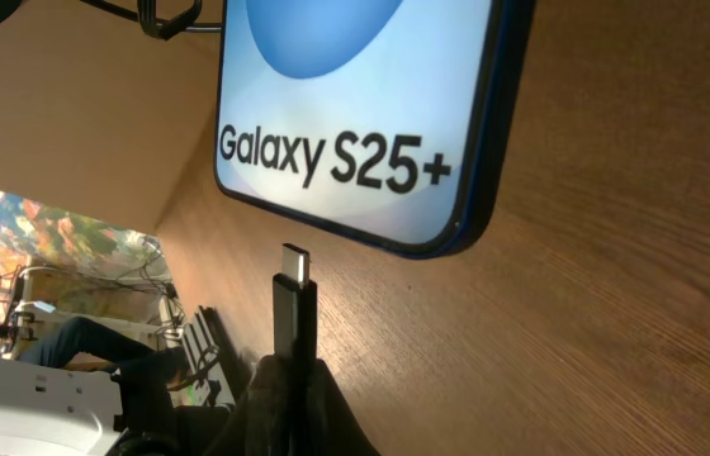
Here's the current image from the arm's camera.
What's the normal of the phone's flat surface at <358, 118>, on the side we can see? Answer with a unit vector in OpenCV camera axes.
x=-0.69, y=0.05, z=-0.72

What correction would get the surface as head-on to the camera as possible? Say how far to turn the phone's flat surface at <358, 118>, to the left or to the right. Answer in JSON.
{"turn": "right", "degrees": 44}

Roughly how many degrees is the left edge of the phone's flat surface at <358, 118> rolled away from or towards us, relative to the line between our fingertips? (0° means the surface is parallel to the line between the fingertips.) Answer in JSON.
{"direction": "away", "degrees": 51}

